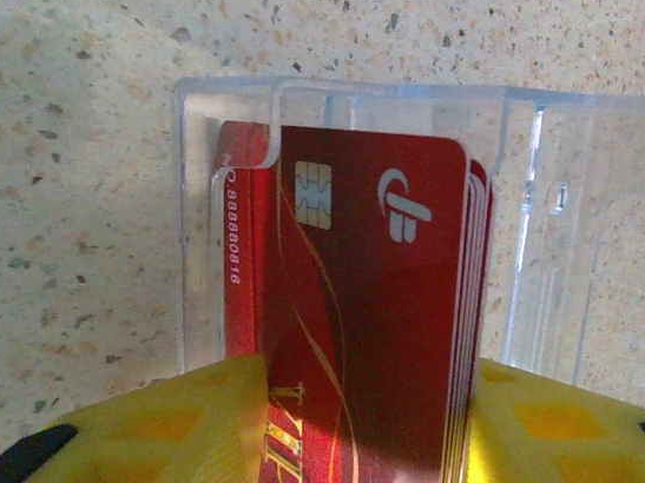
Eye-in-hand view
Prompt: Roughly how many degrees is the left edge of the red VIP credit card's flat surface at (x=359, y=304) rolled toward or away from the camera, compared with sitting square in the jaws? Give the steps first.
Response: Normal (right, down, forward): (-0.65, 0.19, -0.73)
Line between the fingertips: (1.00, -0.01, -0.06)
Result: 37 deg away from the camera

